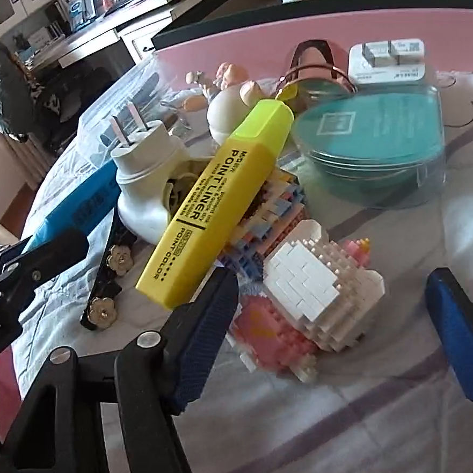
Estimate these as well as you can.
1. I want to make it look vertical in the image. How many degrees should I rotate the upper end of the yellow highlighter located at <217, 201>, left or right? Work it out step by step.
Ends: upper <282, 102>; lower <160, 304>
Result: turn it left by 31°
